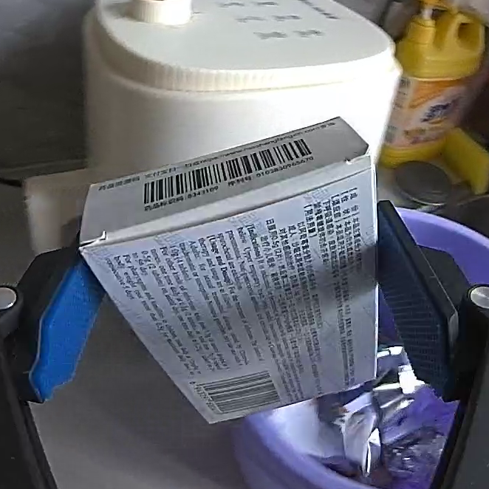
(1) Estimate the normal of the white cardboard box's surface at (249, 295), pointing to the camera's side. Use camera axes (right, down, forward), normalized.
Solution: (0.17, 0.65, -0.74)
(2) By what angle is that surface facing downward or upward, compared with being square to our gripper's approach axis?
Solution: 7° downward
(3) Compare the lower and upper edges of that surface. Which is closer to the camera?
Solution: the upper edge
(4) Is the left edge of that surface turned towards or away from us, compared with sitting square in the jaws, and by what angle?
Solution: 9° towards us
